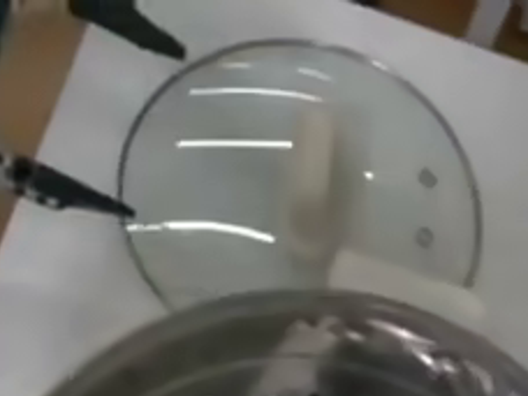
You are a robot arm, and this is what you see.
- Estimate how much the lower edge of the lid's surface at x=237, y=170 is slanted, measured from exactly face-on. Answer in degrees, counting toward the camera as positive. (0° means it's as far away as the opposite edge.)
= 35
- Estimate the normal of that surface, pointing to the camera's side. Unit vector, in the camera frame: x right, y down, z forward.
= [0.02, -0.54, -0.84]
